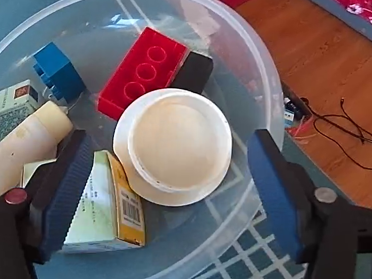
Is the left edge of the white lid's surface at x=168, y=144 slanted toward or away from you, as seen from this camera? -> Toward
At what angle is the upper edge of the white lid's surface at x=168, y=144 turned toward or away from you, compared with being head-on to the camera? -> Away by 6°
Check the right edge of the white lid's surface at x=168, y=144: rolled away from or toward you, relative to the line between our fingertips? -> Away
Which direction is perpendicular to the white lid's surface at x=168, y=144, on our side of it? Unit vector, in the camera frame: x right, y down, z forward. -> (0.21, -0.13, -0.97)
